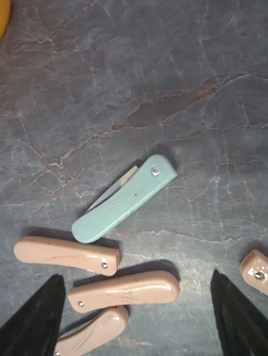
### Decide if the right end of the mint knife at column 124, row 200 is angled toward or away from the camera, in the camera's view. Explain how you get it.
Ends: right column 169, row 162; left column 77, row 241
Axis, left to right (right, down, forward): [0.74, -0.61, -0.30]
Result: Toward the camera

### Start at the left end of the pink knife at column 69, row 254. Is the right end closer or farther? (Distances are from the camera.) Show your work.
Ends: right column 119, row 263; left column 14, row 245
Axis, left to right (right, down, forward): [0.98, 0.08, -0.19]
Result: Closer

